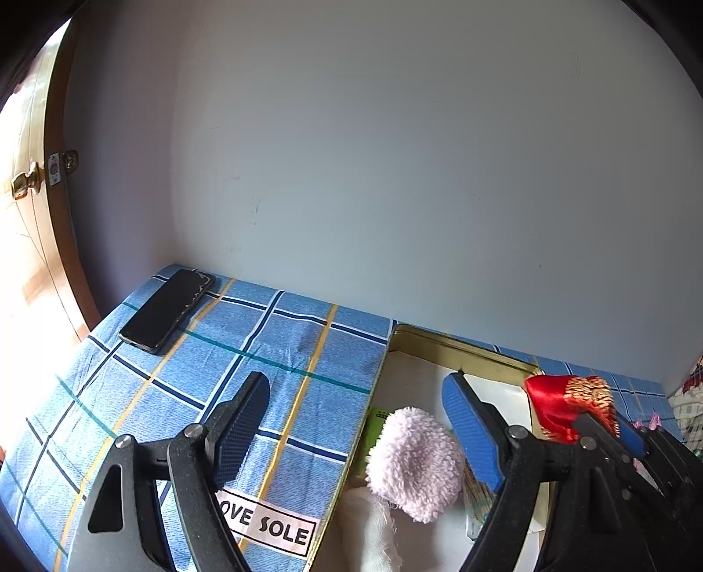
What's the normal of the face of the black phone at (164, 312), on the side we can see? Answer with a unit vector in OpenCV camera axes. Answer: [0.15, -0.82, -0.55]
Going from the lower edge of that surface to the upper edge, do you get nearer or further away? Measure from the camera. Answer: Further away.
